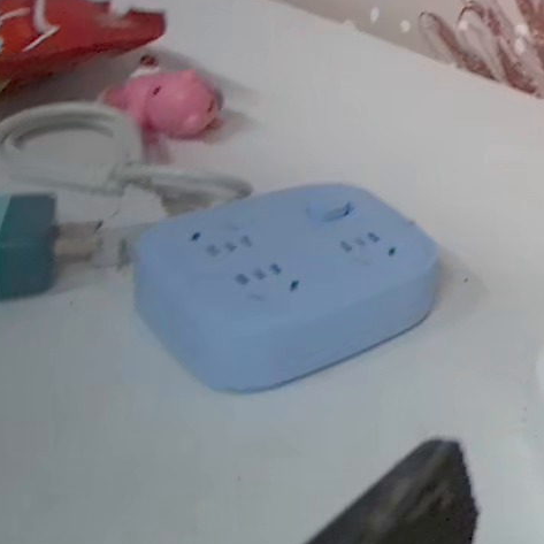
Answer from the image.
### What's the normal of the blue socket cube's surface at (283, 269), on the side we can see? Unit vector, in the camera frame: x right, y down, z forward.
x=0.00, y=-0.84, z=-0.55

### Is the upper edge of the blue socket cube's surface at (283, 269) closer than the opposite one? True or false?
False.

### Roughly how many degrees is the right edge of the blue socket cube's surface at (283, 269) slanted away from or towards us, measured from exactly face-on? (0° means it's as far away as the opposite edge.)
0°.

